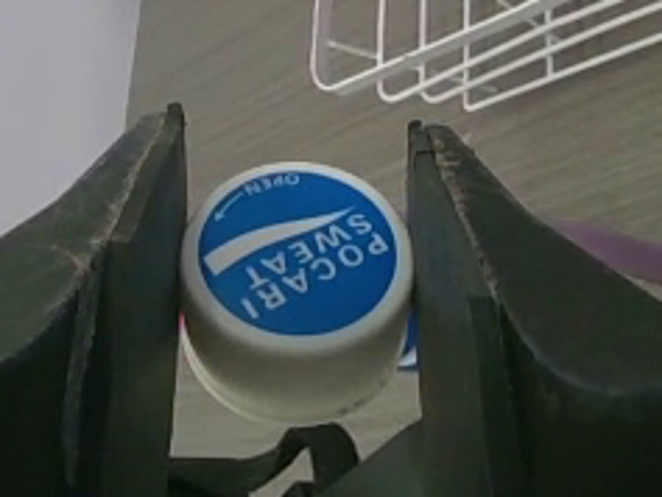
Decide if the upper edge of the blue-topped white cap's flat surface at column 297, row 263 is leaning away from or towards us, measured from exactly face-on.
Away.
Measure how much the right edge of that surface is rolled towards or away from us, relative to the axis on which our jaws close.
4° away.
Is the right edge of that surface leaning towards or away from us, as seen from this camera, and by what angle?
4° away.
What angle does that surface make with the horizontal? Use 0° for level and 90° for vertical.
59°.
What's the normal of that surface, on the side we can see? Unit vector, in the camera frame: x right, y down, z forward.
(0.08, -0.58, -0.81)
